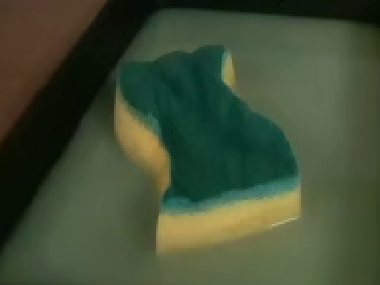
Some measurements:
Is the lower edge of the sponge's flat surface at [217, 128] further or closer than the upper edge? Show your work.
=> Normal (right, down, forward): (-0.09, -0.72, -0.69)
Result: closer
